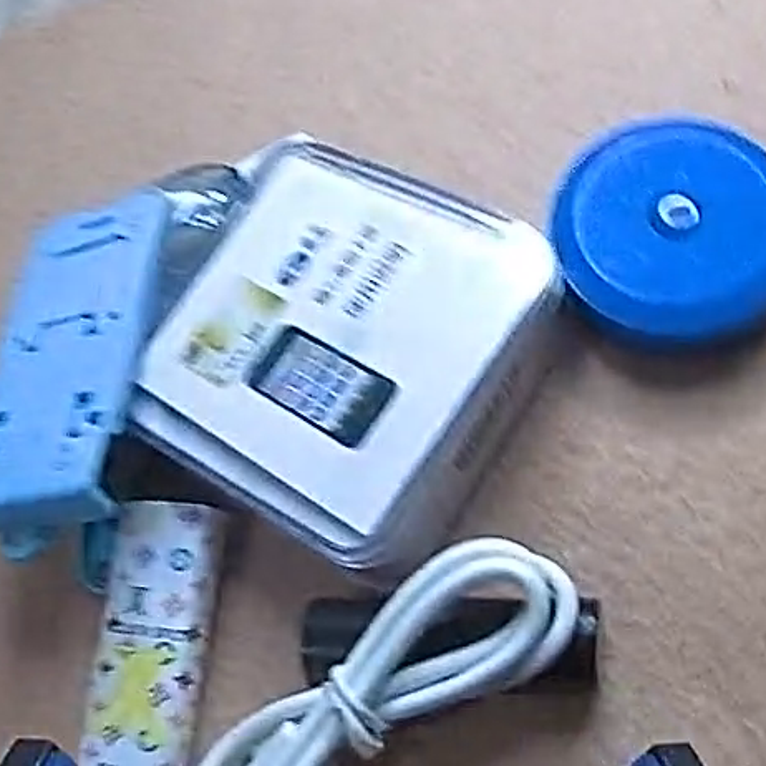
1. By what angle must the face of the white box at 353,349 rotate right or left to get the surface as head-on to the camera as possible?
turn it right by 21°
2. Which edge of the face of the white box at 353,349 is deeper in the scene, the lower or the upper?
the upper edge
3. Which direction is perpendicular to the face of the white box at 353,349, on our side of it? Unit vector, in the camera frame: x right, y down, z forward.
[-0.30, -0.39, -0.87]
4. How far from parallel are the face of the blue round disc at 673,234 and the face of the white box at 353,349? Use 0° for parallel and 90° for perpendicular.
1°
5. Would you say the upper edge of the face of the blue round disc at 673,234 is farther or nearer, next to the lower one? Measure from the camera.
farther
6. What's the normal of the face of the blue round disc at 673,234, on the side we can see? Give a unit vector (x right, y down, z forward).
[-0.29, -0.38, -0.88]
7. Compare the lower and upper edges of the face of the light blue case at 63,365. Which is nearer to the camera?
the lower edge
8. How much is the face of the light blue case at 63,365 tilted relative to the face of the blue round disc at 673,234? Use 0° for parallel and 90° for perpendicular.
14°
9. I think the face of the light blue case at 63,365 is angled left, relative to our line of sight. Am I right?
yes
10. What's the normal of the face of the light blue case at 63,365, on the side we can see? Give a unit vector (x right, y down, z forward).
[-0.36, -0.57, -0.74]
